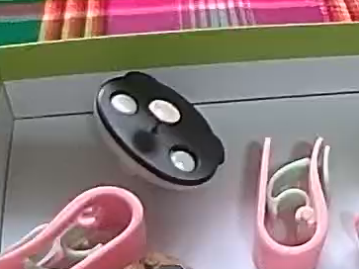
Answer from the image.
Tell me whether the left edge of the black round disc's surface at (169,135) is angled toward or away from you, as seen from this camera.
Toward me
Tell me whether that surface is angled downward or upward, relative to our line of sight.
Upward
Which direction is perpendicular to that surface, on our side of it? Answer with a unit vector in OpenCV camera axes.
x=0.48, y=-0.62, z=-0.63
